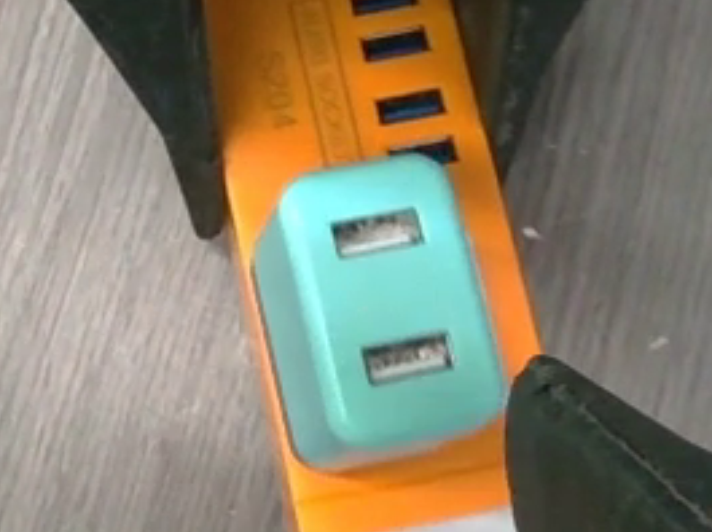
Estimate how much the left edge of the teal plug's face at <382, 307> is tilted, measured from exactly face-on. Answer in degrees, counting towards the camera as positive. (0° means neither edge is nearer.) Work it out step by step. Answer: Normal (right, down, forward): [0.16, -0.17, -0.97]
Result: 11
